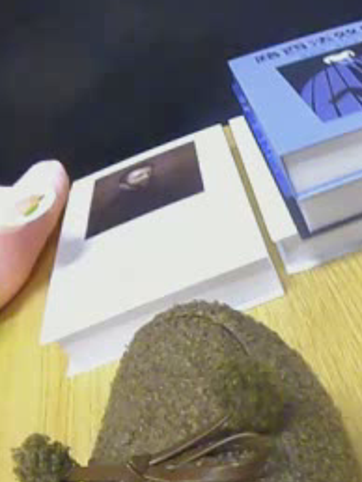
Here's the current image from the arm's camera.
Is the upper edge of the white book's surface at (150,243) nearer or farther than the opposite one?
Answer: Farther.
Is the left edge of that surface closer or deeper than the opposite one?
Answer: Deeper.
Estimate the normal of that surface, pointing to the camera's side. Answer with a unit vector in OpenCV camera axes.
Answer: x=-0.40, y=-0.76, z=-0.51
